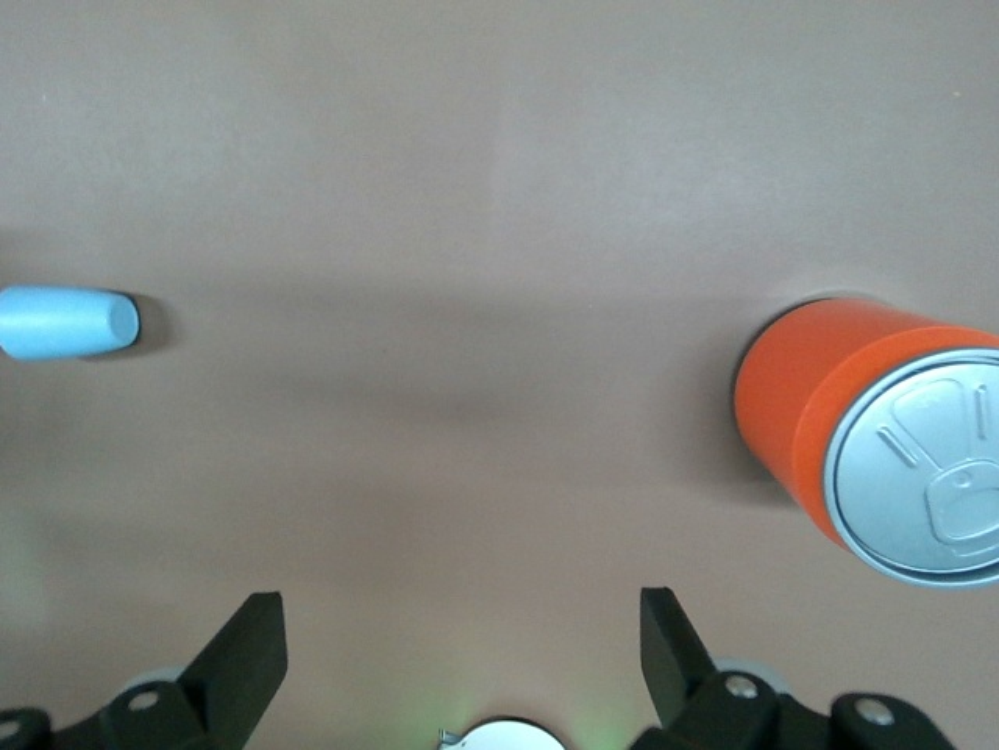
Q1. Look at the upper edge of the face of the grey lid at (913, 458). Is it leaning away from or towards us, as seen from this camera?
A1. towards

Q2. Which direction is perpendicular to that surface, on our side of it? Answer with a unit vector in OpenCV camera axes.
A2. x=-0.18, y=0.25, z=-0.95

